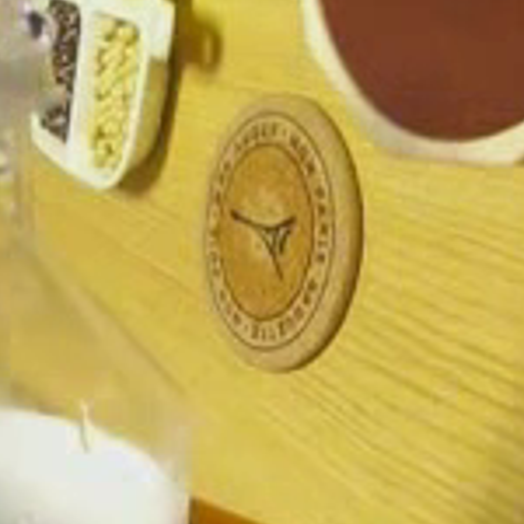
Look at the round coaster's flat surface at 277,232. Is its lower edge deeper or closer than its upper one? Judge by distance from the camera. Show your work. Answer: Normal (right, down, forward): x=-0.82, y=-0.08, z=-0.57
Result: closer
